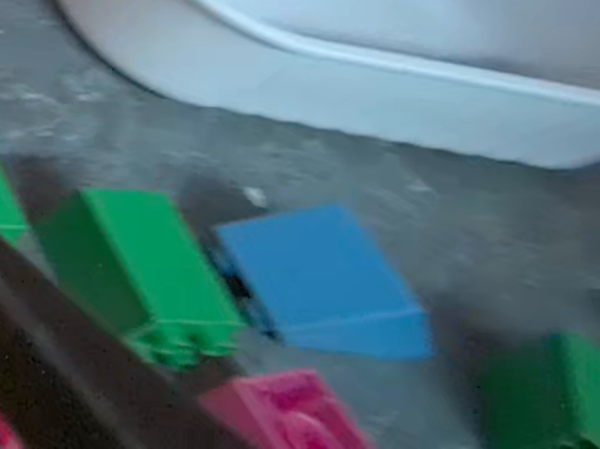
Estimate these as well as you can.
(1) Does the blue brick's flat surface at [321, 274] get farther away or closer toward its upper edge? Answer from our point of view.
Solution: farther away
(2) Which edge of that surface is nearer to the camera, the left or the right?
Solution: left
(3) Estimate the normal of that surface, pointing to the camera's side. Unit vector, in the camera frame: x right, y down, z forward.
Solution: [0.15, -0.45, -0.88]
